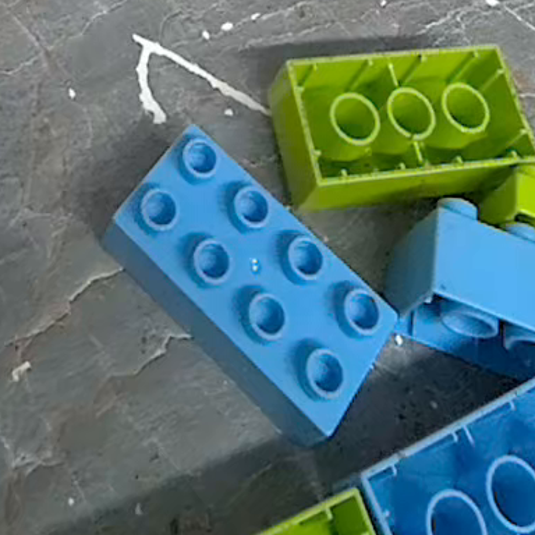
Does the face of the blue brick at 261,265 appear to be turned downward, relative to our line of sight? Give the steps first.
Normal (right, down, forward): (0.26, -0.26, -0.93)
Result: No
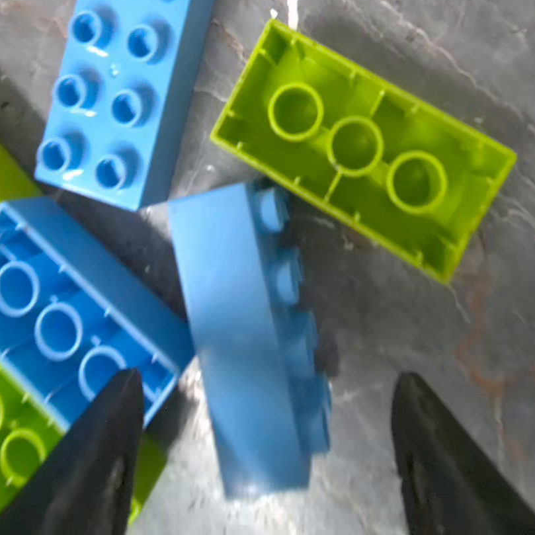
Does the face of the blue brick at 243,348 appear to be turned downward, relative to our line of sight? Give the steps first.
Normal (right, down, forward): (-0.17, 0.24, -0.96)
Result: Yes
